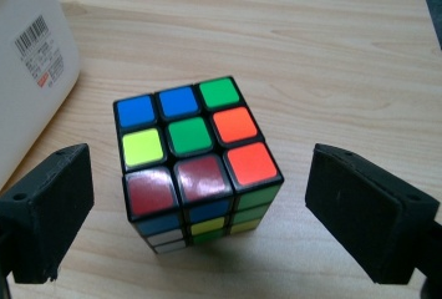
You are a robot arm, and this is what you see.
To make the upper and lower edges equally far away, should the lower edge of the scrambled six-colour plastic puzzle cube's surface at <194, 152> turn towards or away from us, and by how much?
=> Turn it 31 degrees away from us.
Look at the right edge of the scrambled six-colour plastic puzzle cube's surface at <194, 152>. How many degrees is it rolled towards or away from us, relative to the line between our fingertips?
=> 4 degrees towards.
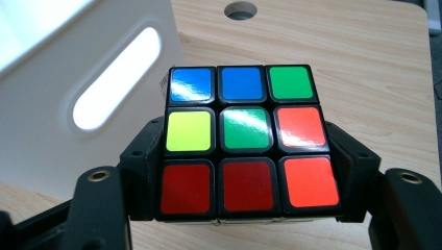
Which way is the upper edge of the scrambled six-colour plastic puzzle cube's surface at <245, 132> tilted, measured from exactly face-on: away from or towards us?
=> Away.
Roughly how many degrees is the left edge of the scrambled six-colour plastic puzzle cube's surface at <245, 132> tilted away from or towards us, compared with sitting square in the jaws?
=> 1 degree away.
